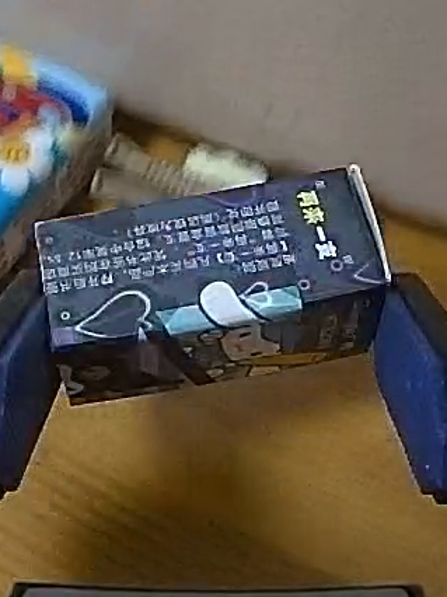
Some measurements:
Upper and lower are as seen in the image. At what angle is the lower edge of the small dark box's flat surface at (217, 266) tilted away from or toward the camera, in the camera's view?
33 degrees toward
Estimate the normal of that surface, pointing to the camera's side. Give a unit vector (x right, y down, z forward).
(-0.02, -0.51, -0.86)
